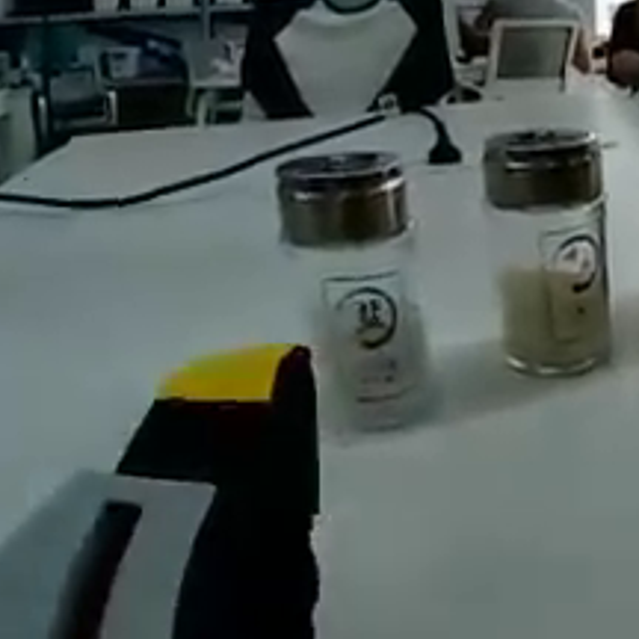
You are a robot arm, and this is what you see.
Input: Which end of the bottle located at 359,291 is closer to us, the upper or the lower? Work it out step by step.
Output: Ends: upper 342,154; lower 387,427
Axis, lower to upper (right, down, forward): (-0.15, -0.93, -0.35)
Result: the upper end
